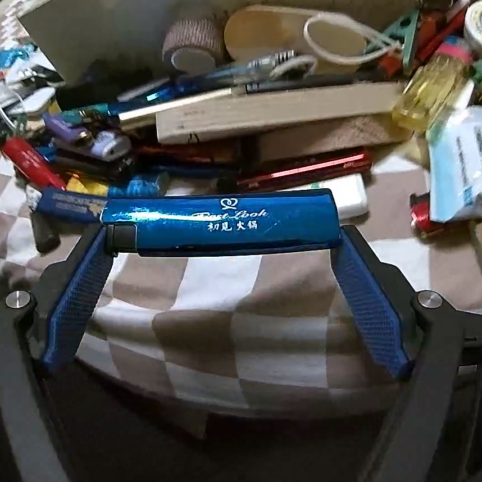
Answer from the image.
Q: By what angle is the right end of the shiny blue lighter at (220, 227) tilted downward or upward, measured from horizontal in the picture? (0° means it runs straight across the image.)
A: 2 degrees upward
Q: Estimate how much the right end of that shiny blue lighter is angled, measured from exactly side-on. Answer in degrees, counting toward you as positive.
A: -1
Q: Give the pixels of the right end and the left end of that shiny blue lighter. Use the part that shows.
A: (339, 220) and (100, 226)
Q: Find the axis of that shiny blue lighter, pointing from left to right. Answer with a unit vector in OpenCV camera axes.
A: [1.00, -0.04, 0.08]
